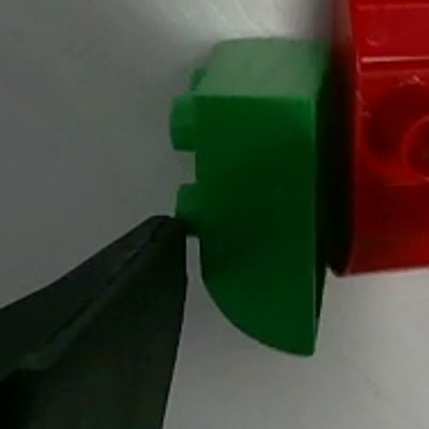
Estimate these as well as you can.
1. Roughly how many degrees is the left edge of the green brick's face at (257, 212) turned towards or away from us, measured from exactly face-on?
10° away
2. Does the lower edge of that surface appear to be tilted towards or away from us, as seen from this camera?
away
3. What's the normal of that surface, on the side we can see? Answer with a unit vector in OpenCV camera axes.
x=-0.20, y=0.40, z=-0.89
